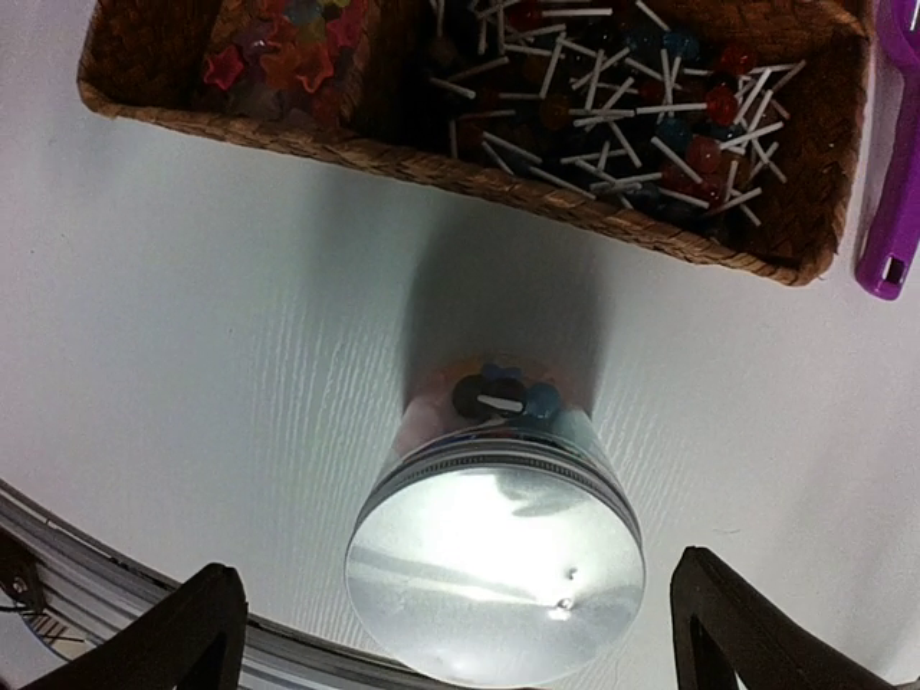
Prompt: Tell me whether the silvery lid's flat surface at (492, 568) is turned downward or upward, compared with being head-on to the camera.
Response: downward

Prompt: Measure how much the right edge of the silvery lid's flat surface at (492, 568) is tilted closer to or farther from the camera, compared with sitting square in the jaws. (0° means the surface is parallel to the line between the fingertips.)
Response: closer to the camera by 8 degrees

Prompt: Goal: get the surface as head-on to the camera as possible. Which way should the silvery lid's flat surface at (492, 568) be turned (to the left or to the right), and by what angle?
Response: turn it to the right by 3 degrees

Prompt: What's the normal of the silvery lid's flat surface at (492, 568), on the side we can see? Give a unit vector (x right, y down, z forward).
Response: (-0.10, 0.18, -0.98)

